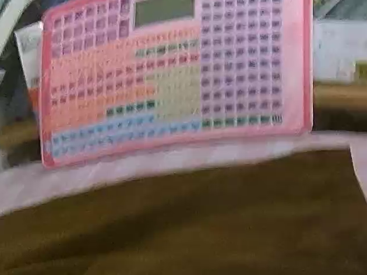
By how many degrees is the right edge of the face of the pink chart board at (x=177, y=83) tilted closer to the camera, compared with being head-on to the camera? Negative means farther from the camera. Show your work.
Normal (right, down, forward): (-0.28, -0.06, -0.96)
Result: 18
